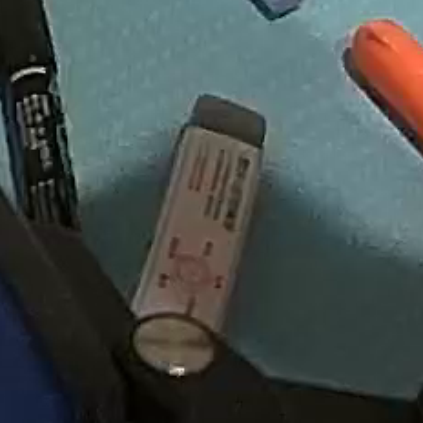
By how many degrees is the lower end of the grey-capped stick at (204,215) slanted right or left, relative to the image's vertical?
14° left
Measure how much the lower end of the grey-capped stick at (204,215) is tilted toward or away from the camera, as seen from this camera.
41° toward the camera
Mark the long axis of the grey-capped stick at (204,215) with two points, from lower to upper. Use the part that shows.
(173,327) and (230,102)
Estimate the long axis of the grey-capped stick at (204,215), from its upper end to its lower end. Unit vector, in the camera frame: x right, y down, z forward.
[-0.16, 0.74, -0.66]
